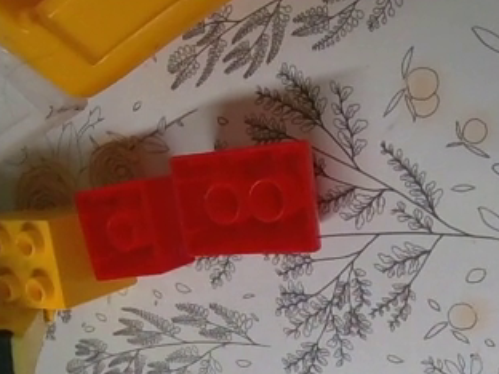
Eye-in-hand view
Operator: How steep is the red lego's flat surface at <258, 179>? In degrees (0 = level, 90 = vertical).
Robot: 3°
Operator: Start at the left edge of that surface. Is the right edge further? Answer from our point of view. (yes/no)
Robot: no
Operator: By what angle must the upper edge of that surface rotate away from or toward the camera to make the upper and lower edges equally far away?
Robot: turn it away from the camera by 4°
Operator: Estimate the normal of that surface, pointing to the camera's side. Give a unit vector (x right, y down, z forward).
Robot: (-0.53, 0.07, -0.85)
